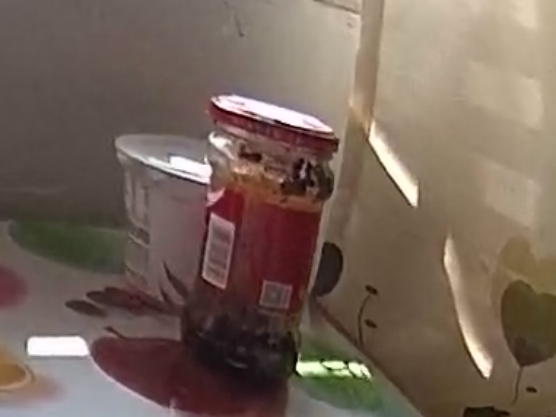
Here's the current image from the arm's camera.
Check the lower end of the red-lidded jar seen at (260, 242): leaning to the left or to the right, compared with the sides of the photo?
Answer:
To the left
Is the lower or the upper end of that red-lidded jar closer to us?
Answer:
The upper end
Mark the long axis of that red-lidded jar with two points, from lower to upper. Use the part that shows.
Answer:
(230, 377) and (280, 106)
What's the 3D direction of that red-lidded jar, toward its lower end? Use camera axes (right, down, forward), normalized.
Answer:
[-0.25, 0.95, 0.20]
